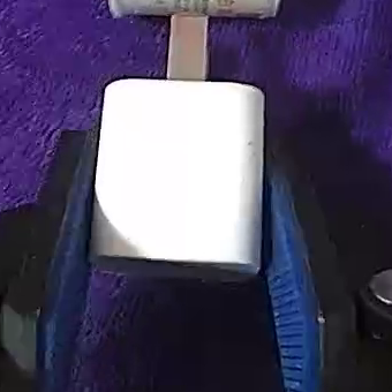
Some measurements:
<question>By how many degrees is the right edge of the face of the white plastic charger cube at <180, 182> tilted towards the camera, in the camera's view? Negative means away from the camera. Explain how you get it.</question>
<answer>Normal (right, down, forward): (-0.04, -0.20, -0.98)
Result: 3</answer>
